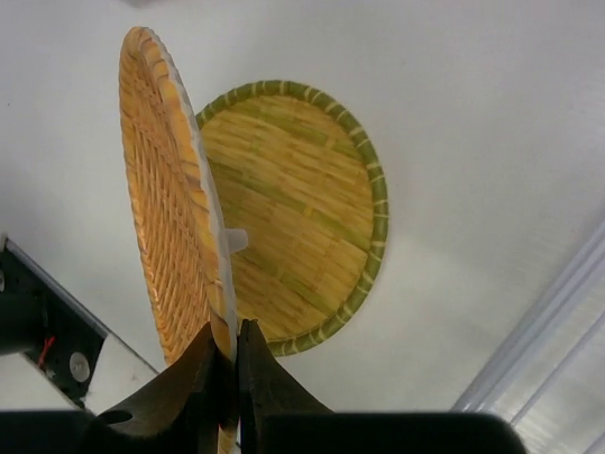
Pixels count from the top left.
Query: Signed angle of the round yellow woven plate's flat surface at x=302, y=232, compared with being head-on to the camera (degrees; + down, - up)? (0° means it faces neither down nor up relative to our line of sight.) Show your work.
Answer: Normal (right, down, forward): (-0.52, -0.07, -0.85)
Result: -4
